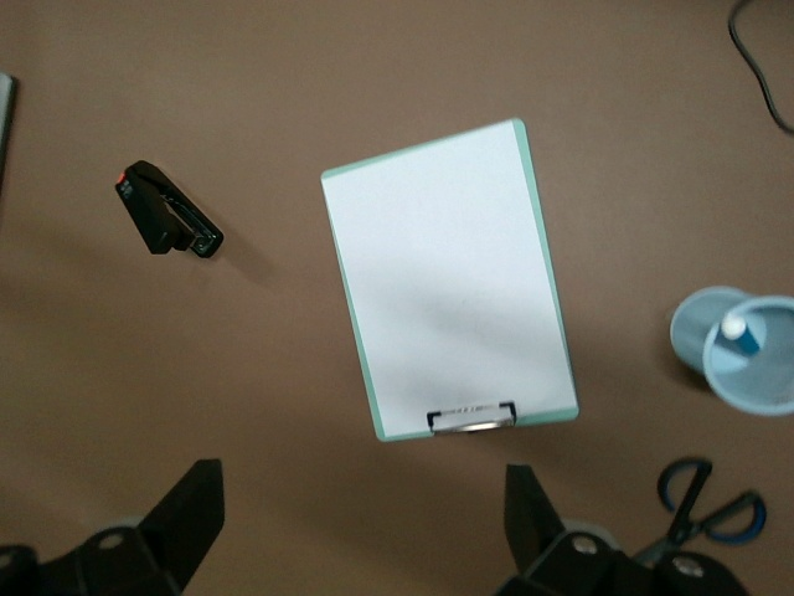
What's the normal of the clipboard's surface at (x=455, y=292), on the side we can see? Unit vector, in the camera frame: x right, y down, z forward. (-0.25, 0.10, -0.96)
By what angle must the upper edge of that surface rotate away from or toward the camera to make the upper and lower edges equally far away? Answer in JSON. {"turn": "away", "degrees": 5}
